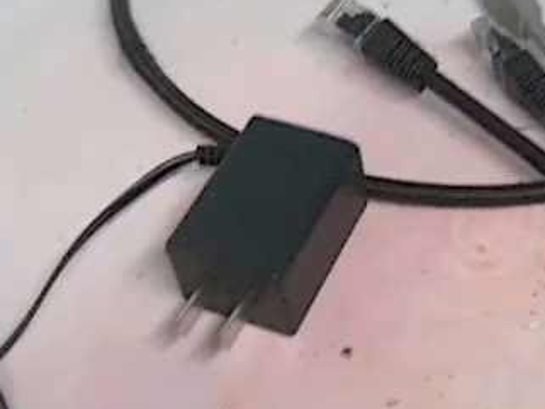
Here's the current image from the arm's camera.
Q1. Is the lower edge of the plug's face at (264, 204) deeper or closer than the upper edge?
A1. closer

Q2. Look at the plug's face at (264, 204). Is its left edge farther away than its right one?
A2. yes

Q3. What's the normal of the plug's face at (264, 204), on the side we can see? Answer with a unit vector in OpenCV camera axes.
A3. x=-0.19, y=-0.66, z=-0.73

